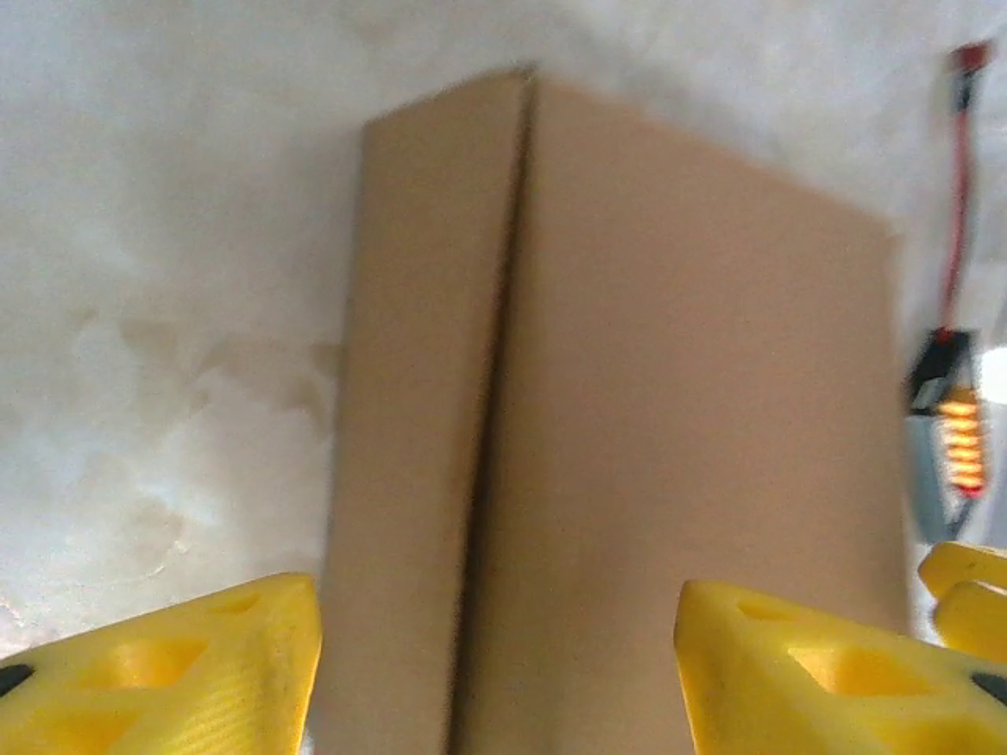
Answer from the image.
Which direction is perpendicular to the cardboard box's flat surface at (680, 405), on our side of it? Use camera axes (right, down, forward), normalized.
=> (0.60, 0.01, -0.80)
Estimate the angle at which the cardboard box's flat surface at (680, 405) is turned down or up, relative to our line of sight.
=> Down by 4°
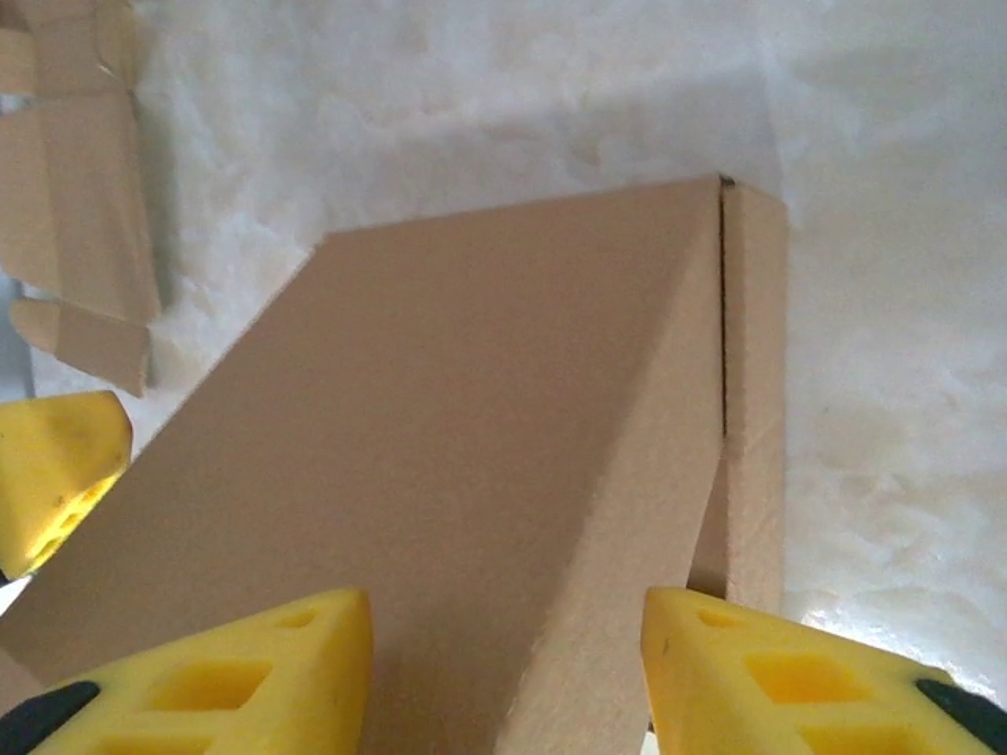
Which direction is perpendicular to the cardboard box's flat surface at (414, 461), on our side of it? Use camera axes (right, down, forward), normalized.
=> (-0.39, -0.65, -0.64)
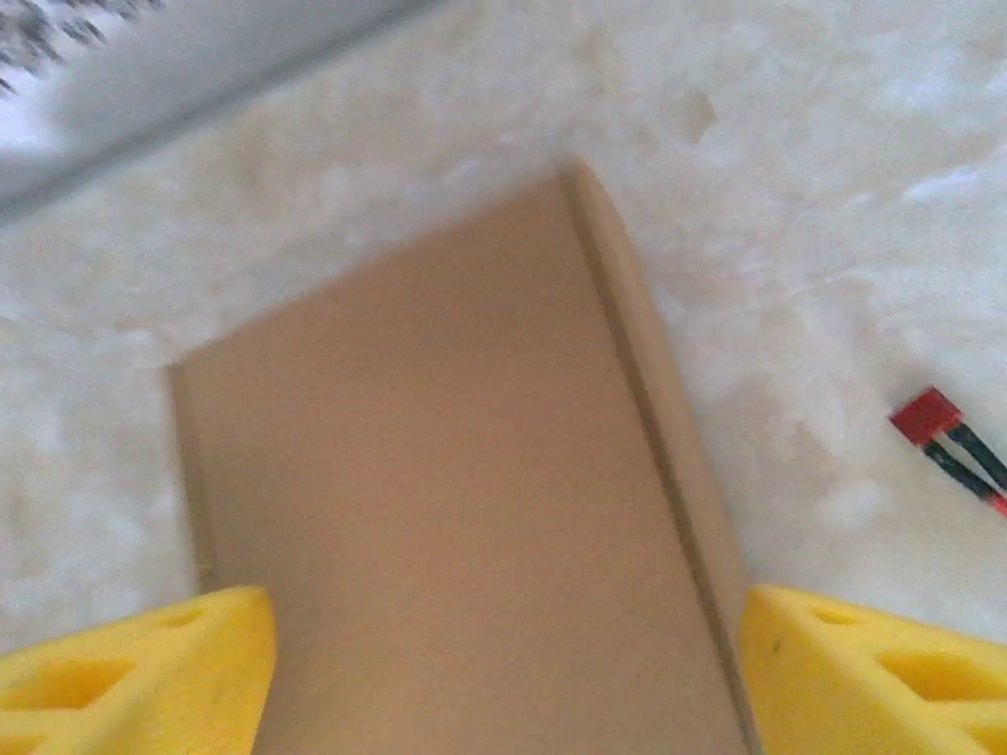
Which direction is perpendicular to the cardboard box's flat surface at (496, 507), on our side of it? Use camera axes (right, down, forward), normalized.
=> (-0.37, -0.13, -0.92)
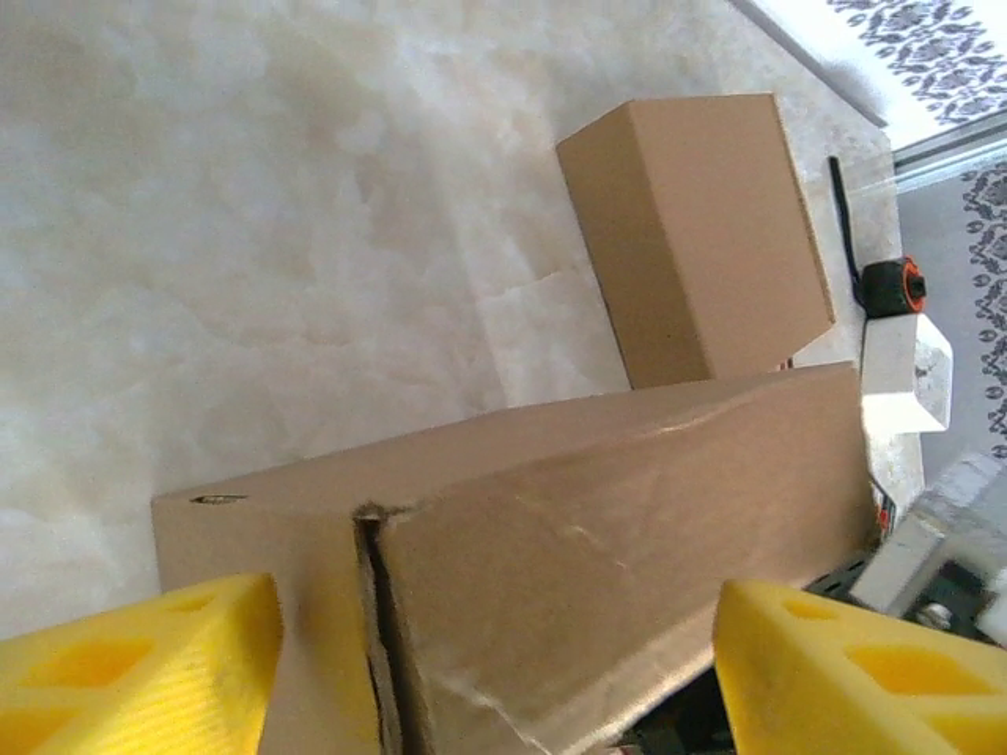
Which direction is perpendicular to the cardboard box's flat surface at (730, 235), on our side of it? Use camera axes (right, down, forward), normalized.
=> (0.62, -0.12, -0.78)
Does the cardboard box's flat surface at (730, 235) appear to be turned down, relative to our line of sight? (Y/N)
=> N
